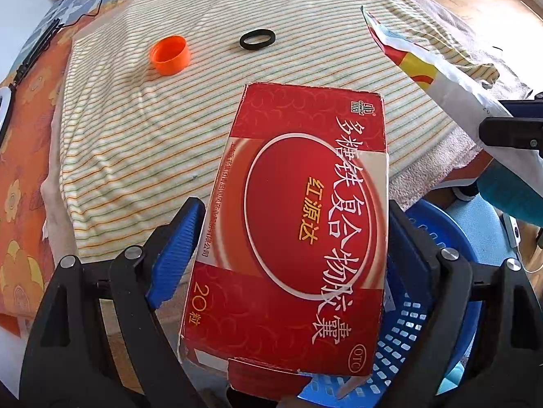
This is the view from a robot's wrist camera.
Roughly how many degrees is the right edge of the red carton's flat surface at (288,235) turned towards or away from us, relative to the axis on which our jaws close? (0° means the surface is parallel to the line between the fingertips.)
Towards us by 1 degree
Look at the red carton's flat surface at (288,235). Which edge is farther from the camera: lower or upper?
The upper edge
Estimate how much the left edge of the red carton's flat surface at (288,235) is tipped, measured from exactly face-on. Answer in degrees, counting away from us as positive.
0
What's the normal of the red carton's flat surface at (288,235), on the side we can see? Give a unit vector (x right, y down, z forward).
x=-0.07, y=-0.35, z=-0.93
